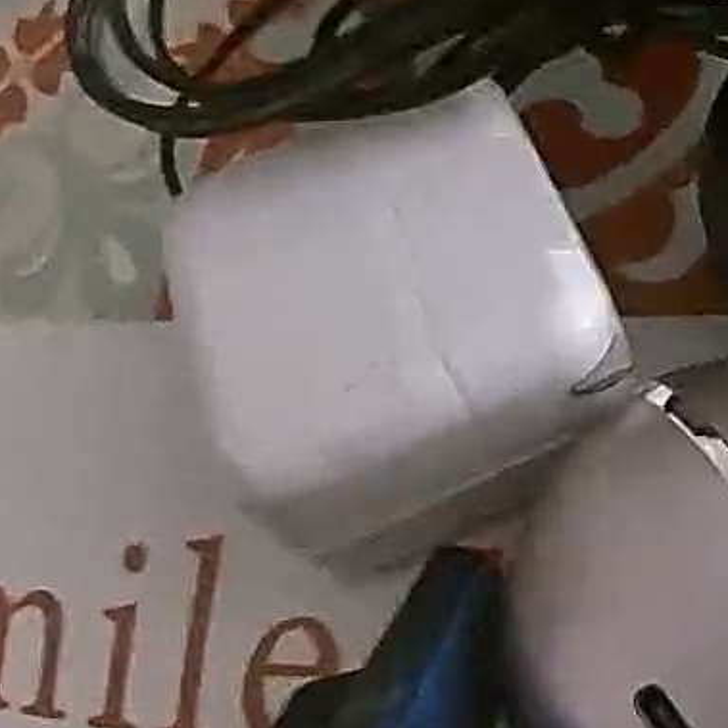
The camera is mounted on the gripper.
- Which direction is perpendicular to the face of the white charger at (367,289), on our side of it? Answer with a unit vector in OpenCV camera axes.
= (-0.34, -0.40, -0.85)
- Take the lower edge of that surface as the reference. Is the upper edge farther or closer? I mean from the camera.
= Farther
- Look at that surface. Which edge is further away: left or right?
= The left edge
